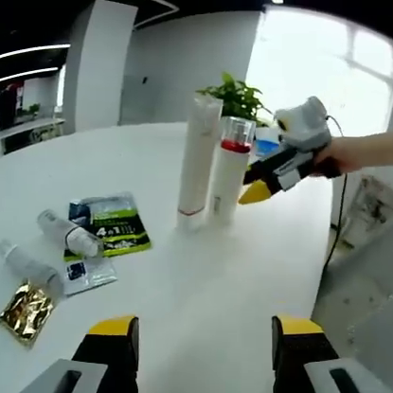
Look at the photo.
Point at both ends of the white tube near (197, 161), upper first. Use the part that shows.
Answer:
(207, 95) and (187, 228)
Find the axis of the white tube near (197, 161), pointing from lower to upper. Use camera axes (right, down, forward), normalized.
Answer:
[0.14, -0.90, -0.42]
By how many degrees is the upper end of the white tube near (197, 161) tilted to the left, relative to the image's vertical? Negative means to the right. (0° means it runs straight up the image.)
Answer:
-9
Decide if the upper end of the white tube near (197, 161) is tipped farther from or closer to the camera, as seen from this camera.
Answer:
closer
